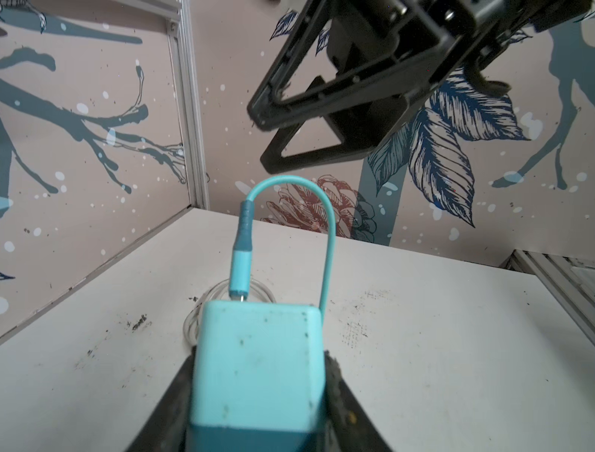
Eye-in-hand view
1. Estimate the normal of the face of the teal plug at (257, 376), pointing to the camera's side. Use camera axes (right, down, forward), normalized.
[0.15, -0.39, -0.91]
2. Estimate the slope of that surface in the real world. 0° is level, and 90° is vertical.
39 degrees
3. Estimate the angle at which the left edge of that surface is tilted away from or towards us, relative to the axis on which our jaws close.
1 degree away
